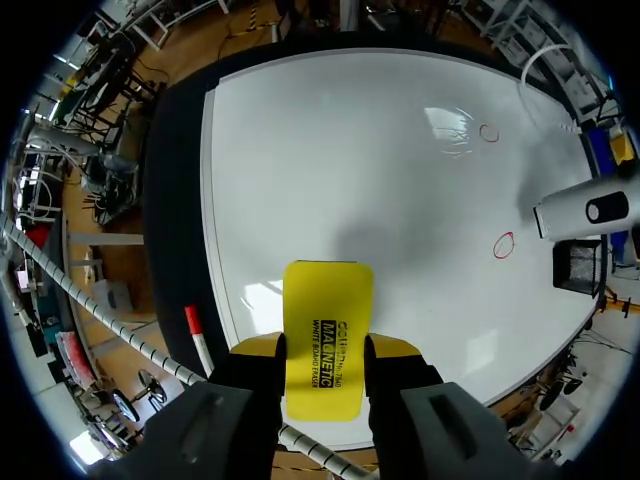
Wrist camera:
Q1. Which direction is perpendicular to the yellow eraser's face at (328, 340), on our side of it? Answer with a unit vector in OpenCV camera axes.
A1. x=0.00, y=-0.07, z=-1.00

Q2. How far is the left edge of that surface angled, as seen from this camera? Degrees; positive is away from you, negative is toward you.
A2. -2

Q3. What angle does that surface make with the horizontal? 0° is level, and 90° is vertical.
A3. 6 degrees

